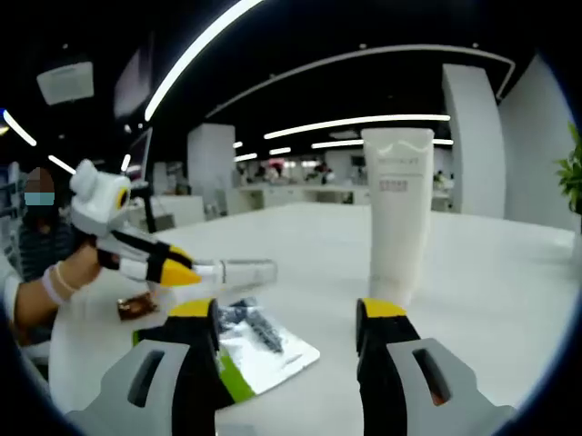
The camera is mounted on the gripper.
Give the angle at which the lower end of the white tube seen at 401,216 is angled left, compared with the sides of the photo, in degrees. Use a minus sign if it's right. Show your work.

Ends: lower 389,304; upper 397,127
Result: 3

